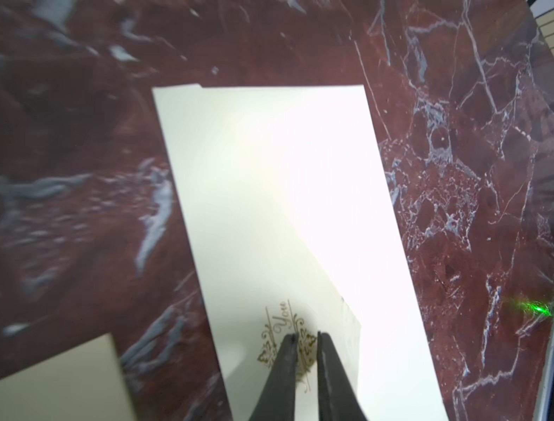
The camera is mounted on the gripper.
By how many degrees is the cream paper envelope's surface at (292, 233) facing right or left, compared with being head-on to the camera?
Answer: right by 22 degrees
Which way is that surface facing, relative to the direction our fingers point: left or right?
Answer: right
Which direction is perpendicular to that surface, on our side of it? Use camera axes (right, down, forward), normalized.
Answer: (0.31, -0.12, -0.94)
